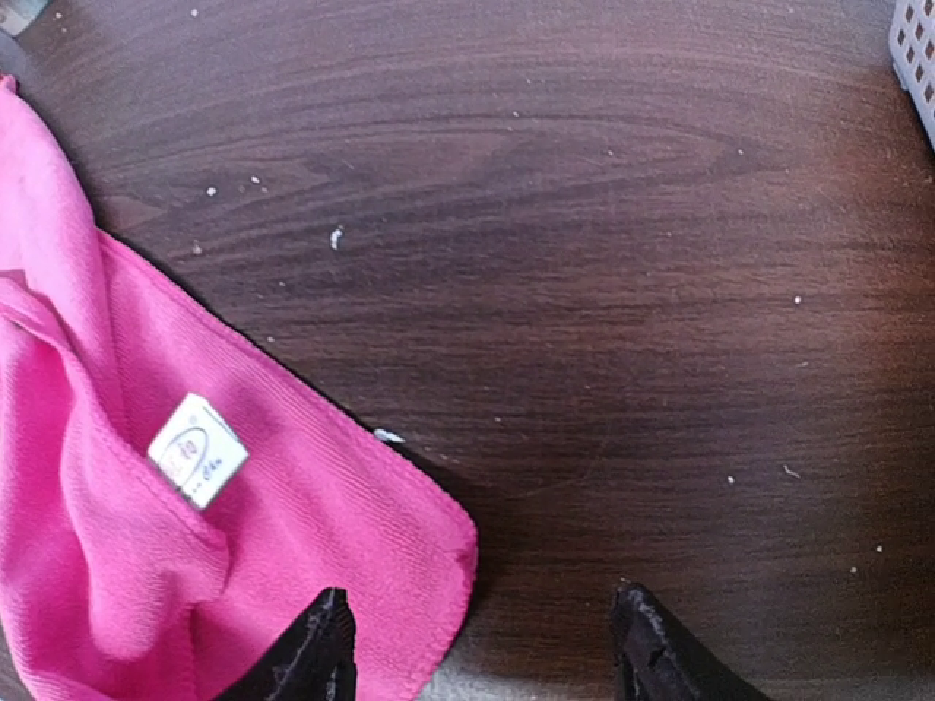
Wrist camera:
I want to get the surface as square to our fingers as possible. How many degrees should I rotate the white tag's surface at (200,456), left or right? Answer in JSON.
{"turn": "left", "degrees": 12}
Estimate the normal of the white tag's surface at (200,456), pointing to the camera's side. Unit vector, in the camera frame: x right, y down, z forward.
[0.13, -0.20, -0.97]
